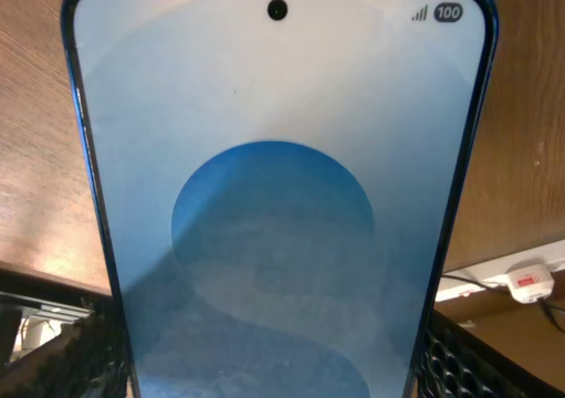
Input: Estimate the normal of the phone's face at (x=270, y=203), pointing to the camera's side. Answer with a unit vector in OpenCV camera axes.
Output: (-0.01, 0.38, -0.93)
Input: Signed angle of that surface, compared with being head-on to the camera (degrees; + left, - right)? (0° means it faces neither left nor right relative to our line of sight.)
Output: 2
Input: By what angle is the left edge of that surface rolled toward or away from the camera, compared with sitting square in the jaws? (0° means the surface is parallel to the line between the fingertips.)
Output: 1 degree away from the camera
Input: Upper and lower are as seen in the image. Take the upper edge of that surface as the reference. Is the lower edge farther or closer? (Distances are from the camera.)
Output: Farther
